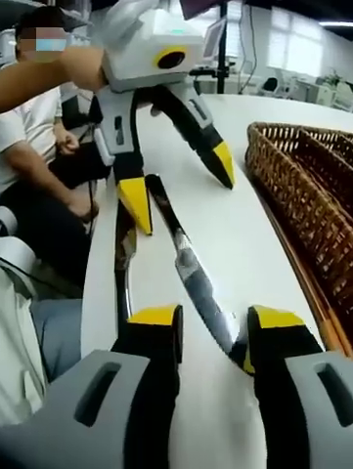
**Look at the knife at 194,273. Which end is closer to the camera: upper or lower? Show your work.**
Ends: upper 150,174; lower 243,368
Axis, lower to upper (right, down, forward): [-0.31, -0.69, 0.66]
Result: the lower end

